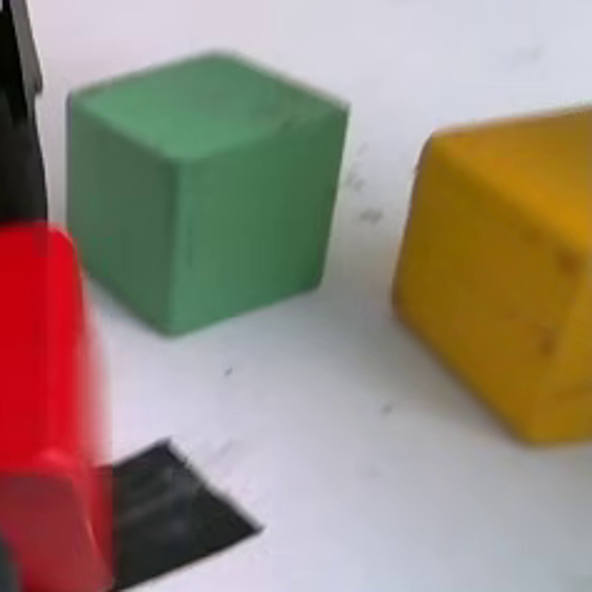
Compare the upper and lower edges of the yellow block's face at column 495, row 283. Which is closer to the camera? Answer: Upper.
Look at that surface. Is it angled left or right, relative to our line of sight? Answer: Left.
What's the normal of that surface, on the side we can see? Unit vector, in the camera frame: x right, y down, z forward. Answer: x=-0.85, y=0.27, z=-0.46
